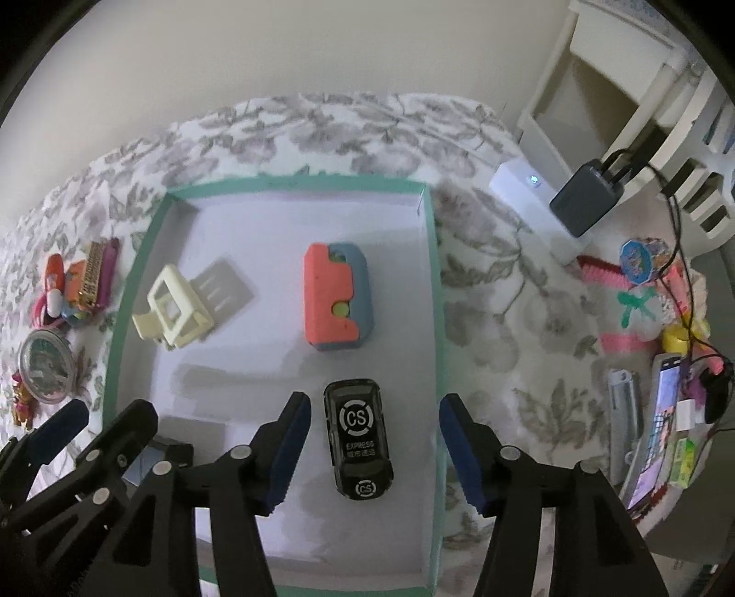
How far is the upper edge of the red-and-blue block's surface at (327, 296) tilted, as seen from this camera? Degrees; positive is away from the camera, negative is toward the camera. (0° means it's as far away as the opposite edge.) 24
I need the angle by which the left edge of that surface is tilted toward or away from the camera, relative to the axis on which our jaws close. toward the camera by 6°
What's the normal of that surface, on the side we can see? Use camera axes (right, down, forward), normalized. x=0.10, y=-0.41, z=-0.91
